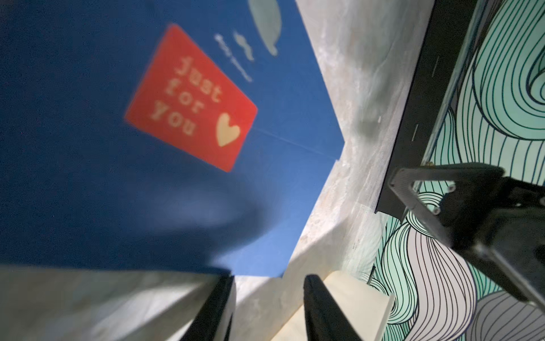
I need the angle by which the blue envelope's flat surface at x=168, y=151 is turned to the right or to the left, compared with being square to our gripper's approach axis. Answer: 45 deg to the right
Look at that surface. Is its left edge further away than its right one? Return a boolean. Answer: false
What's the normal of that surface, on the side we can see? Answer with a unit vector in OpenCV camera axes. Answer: (0.72, 0.30, -0.63)
